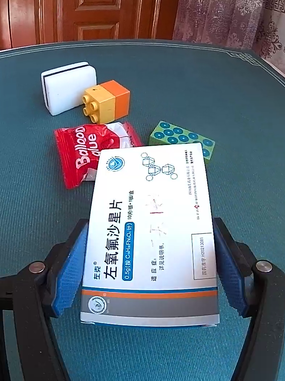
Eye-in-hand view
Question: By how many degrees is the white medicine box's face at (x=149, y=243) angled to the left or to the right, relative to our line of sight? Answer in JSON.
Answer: {"direction": "left", "degrees": 7}

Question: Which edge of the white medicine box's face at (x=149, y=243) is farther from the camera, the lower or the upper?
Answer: The upper edge.

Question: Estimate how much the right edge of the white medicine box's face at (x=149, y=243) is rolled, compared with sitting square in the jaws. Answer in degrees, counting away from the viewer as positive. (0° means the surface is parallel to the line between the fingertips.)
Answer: -7

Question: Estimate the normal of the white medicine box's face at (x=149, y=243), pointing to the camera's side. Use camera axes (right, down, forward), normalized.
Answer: [-0.14, -0.49, -0.86]

